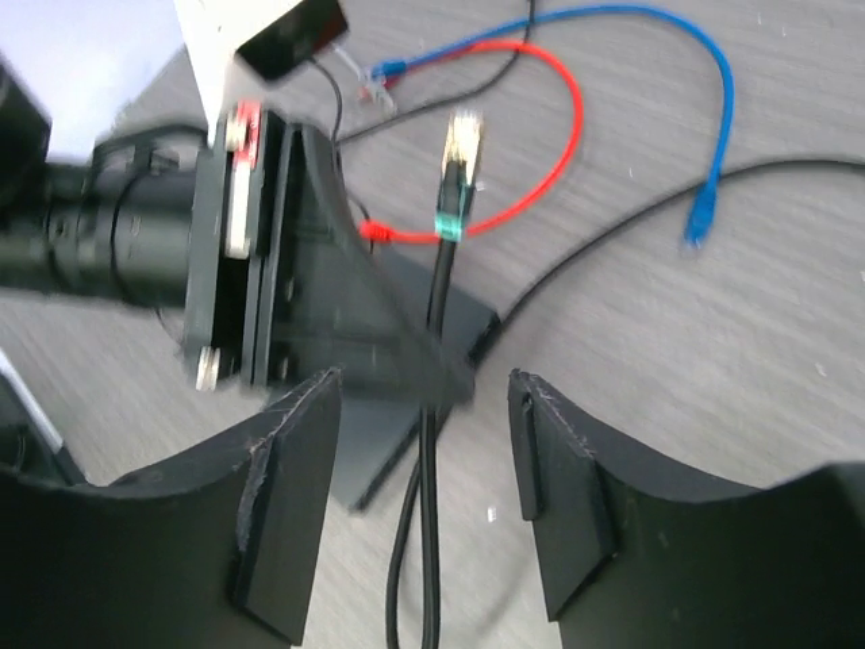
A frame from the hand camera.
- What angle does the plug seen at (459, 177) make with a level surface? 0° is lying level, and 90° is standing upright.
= 32°
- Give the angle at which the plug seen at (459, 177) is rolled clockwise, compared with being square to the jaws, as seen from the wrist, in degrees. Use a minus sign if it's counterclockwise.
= 10
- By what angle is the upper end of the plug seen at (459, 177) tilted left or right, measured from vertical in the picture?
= 9° right
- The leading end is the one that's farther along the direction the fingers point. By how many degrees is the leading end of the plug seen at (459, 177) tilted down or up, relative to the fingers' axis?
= 55° up
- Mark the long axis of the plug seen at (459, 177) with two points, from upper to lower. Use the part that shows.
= (469, 111) and (449, 240)
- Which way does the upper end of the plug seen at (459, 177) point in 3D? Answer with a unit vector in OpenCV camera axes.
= (0.15, -0.95, -0.25)
